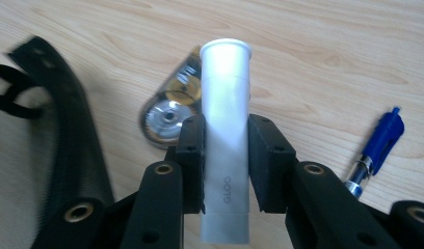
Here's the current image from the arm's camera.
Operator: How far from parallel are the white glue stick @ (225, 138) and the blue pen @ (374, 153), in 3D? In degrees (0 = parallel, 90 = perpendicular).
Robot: 41°
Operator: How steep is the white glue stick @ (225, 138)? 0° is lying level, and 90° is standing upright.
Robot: 18°
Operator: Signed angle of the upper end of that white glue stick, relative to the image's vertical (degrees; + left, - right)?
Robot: 1
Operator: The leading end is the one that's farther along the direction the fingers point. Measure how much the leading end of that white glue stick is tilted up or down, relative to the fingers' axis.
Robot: 63° up
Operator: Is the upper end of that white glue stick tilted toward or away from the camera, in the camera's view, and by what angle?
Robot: 7° away from the camera
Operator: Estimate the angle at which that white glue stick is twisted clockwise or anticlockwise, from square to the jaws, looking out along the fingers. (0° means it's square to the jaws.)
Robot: 0°
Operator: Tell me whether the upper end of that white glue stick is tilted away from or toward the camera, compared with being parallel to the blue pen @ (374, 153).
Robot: toward the camera
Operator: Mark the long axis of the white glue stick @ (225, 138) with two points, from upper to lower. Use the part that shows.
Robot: (223, 38) and (227, 243)
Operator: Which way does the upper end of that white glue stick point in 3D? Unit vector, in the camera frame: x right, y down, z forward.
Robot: x=-0.01, y=-0.99, z=0.17
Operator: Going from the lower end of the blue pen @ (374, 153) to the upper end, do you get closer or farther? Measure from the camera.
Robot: farther
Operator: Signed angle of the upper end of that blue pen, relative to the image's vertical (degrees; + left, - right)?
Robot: -32
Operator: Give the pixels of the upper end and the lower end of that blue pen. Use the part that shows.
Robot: (402, 108) and (349, 194)
